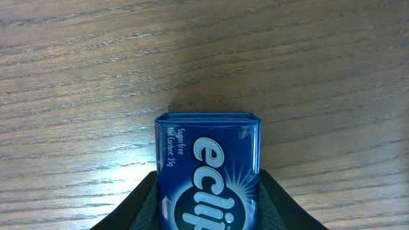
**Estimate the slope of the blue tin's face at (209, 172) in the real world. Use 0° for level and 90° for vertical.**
5 degrees

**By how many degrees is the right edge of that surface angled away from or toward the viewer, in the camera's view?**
toward the viewer by 2 degrees

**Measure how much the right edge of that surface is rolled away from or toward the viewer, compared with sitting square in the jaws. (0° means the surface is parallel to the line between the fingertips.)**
toward the viewer by 3 degrees

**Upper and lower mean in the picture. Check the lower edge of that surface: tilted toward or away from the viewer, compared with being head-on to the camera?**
away from the viewer

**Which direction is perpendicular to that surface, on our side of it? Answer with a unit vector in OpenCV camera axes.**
x=-0.05, y=0.08, z=-1.00

